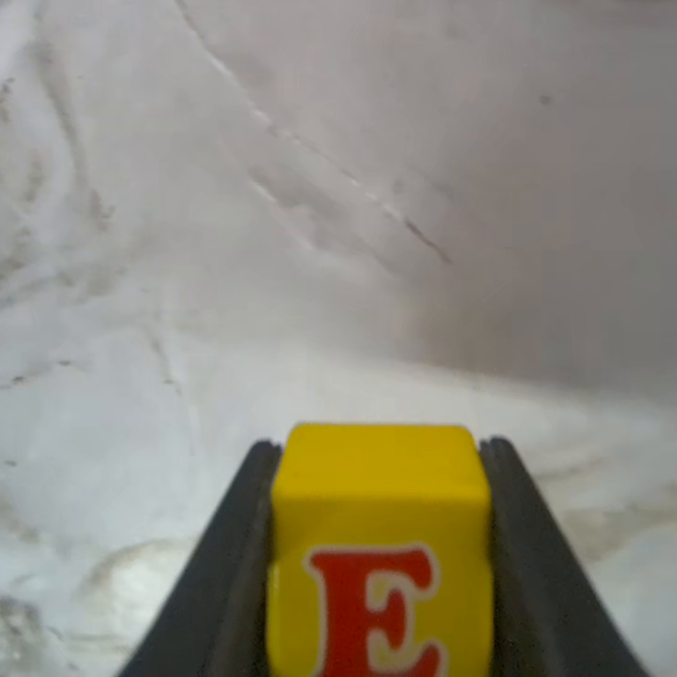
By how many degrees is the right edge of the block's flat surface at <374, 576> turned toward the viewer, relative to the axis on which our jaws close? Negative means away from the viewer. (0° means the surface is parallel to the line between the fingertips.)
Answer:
0
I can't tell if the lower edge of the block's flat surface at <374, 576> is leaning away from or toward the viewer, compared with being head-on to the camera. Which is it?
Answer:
Away from the viewer
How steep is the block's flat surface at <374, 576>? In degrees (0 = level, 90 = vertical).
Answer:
8 degrees
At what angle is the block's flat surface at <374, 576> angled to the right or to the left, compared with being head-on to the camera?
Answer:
1 degree to the left
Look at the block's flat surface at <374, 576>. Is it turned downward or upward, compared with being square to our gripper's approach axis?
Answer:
Upward
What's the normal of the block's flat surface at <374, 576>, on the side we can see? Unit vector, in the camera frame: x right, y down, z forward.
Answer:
(-0.07, 0.27, -0.96)
